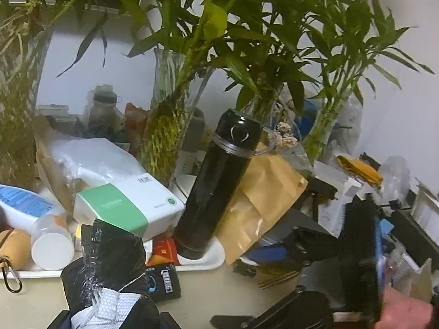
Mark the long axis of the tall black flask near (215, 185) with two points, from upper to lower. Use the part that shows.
(244, 114) and (182, 256)
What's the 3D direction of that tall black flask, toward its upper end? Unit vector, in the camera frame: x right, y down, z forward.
x=0.38, y=-0.88, z=-0.30
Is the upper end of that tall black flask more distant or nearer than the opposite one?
nearer
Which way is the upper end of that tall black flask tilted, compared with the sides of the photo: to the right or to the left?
to the right
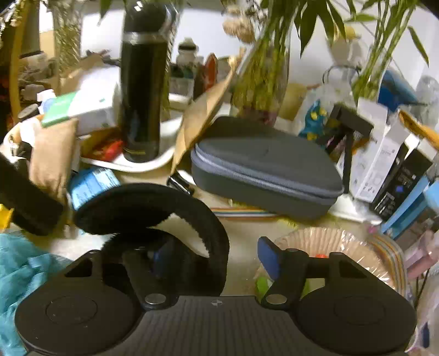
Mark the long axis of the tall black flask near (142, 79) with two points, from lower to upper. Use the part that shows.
(140, 162) and (153, 0)
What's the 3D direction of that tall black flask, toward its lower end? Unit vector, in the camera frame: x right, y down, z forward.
x=-0.24, y=0.69, z=0.68
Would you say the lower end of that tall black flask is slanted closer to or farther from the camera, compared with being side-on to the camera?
farther from the camera
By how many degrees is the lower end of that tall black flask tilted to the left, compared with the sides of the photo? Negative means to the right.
4
